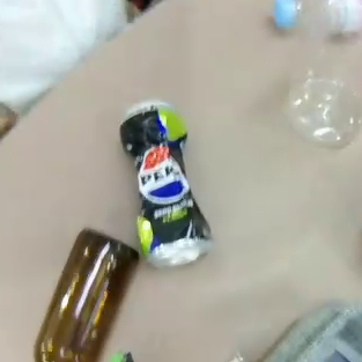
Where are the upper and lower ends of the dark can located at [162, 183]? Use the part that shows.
[150, 101] and [177, 265]
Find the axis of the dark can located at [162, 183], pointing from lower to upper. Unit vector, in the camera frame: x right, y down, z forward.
(-0.17, -0.92, 0.36)
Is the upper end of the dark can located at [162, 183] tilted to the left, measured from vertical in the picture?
yes
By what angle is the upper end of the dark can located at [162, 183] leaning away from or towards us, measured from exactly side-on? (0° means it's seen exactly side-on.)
22° away
